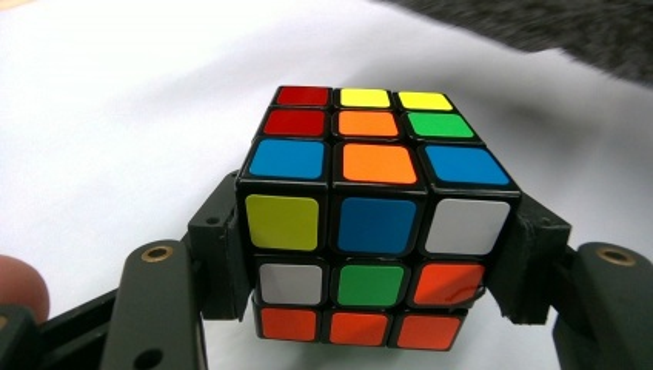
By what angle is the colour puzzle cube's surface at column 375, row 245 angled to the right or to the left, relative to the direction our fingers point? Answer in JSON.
{"direction": "left", "degrees": 1}

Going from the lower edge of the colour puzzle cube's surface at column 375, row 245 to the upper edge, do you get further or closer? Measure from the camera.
Closer

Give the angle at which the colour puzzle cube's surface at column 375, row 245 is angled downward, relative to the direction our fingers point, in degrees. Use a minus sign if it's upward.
14

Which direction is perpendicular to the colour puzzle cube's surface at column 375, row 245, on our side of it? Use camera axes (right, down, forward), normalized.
x=-0.01, y=0.52, z=-0.85

